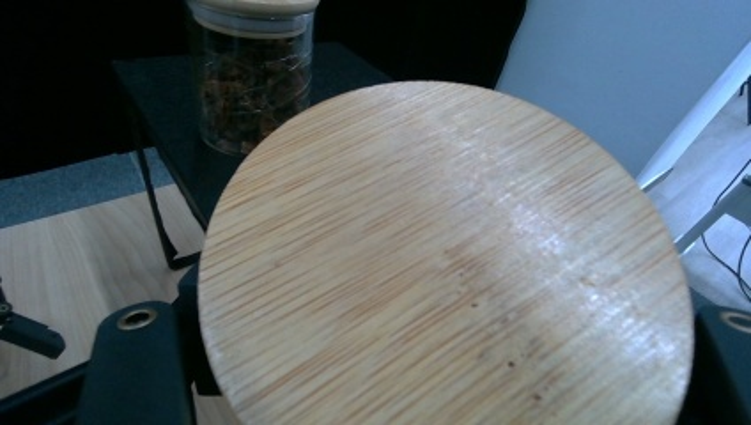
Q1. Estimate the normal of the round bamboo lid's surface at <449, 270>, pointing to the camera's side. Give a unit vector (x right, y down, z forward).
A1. x=0.03, y=-0.52, z=-0.85

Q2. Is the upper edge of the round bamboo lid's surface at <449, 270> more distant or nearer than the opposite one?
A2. More distant.

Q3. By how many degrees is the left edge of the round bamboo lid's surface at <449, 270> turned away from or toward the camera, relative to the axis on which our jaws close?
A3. 1 degree toward the camera.

